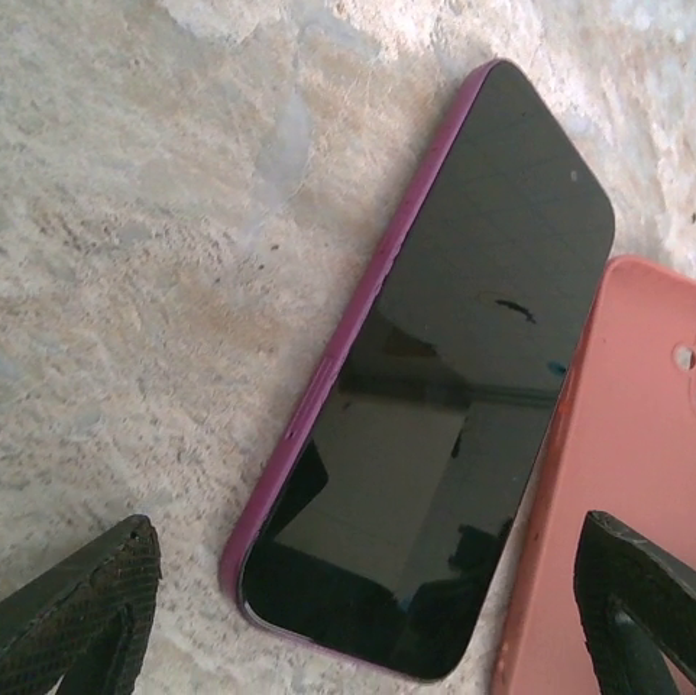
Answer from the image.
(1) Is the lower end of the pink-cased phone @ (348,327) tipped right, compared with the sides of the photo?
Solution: no
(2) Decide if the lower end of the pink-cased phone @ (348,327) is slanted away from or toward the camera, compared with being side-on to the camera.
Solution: toward the camera
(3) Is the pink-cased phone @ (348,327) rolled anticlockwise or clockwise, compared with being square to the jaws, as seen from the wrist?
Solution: clockwise
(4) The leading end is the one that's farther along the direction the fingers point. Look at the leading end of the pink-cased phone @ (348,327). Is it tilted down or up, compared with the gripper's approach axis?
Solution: up
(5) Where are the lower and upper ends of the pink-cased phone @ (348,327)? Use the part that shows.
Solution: (215,594) and (486,52)
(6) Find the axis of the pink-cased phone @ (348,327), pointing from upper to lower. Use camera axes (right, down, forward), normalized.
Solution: x=-0.42, y=0.85, z=-0.30
